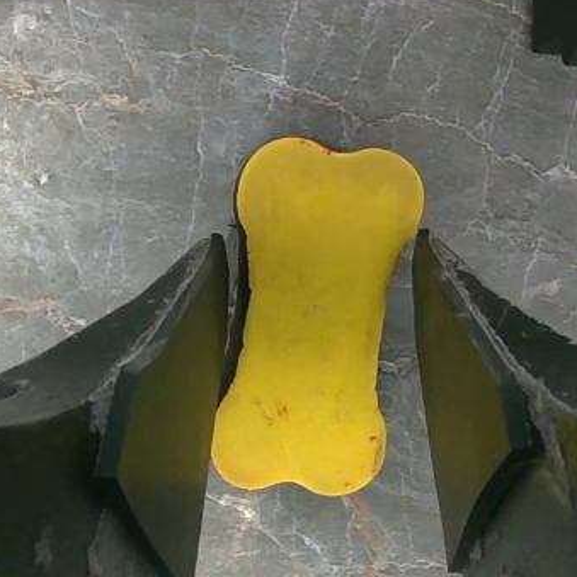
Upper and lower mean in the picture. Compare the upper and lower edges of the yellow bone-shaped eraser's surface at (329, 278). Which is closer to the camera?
upper
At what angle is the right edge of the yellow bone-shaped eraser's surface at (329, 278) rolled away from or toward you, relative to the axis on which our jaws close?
5° away
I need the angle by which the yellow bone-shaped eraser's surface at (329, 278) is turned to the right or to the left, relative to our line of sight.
5° right
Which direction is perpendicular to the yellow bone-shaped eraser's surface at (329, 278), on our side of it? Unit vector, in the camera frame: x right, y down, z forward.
x=0.04, y=0.20, z=-0.98
